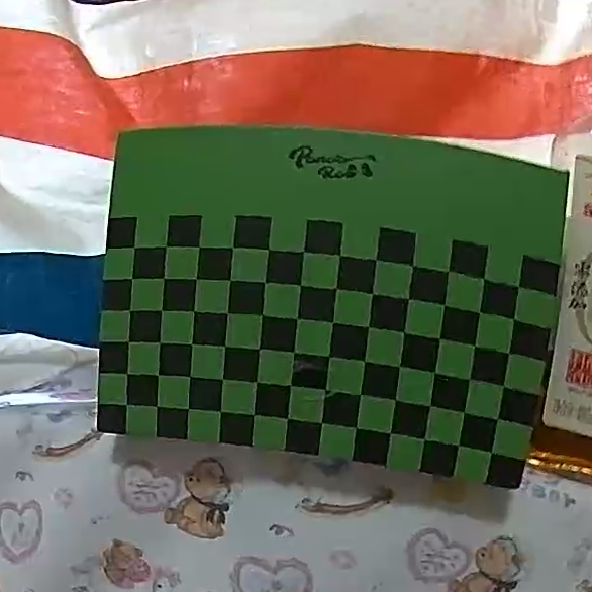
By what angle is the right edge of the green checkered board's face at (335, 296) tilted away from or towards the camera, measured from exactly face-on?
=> 4° towards
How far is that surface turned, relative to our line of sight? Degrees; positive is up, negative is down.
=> 3
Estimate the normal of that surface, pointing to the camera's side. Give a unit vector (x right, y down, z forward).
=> x=-0.14, y=-0.04, z=-0.99
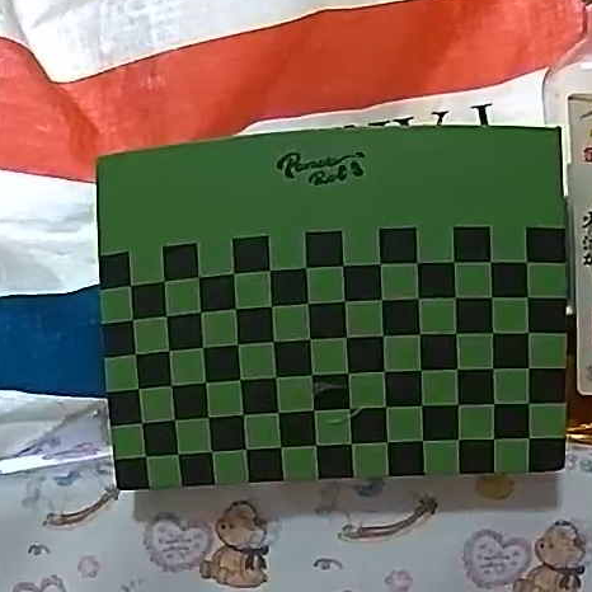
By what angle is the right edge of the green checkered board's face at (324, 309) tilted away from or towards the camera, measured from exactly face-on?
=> 4° towards
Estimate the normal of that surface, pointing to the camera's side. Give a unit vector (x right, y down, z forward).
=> x=-0.11, y=-0.01, z=-0.99
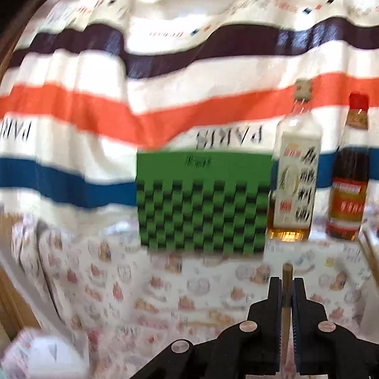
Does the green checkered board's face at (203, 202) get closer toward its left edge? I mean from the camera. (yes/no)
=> no
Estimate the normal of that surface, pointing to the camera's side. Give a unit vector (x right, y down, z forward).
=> x=-0.24, y=0.18, z=-0.95
